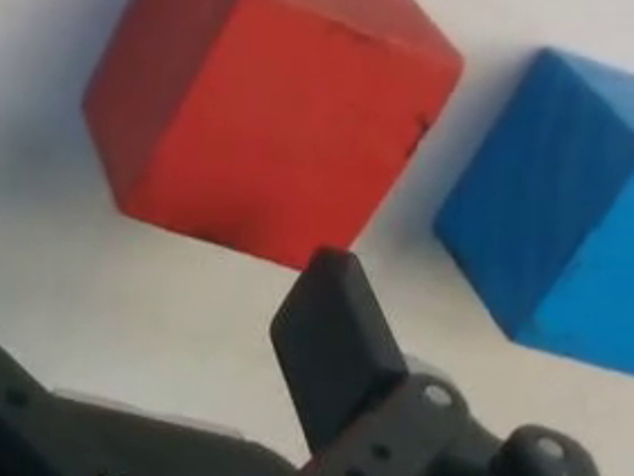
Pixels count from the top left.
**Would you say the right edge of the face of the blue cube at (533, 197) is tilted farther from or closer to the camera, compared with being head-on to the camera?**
Closer.

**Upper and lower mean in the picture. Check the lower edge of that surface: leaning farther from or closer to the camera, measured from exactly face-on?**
Closer.

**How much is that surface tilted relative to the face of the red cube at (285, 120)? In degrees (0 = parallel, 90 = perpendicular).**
87°.

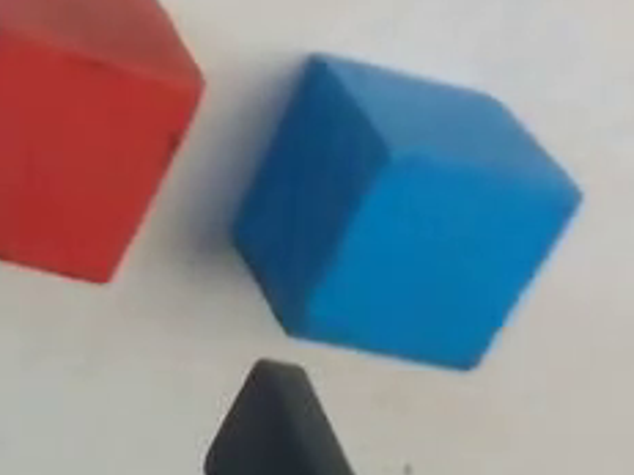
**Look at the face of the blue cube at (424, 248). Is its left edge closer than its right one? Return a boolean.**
True

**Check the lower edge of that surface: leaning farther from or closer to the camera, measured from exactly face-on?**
Farther.

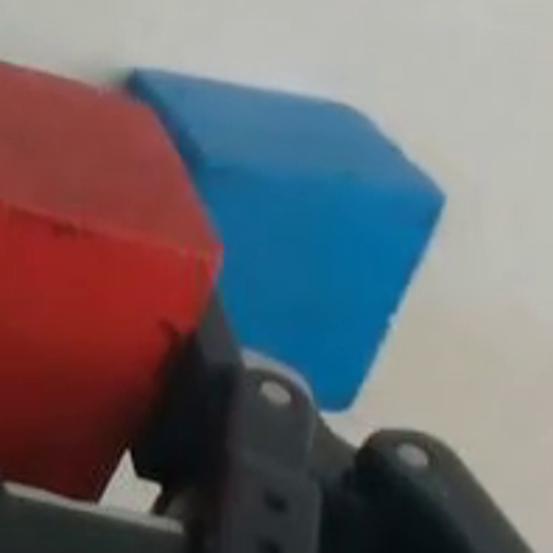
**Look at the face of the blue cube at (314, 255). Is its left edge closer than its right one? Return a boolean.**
True

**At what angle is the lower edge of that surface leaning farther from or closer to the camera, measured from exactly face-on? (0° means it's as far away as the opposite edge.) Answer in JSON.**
{"direction": "farther", "degrees": 28}

